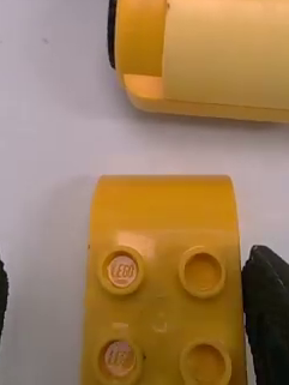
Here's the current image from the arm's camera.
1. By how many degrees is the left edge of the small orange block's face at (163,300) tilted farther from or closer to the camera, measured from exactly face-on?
closer by 4 degrees
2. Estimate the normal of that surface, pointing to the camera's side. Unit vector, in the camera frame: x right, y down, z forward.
[0.02, -0.16, -0.99]
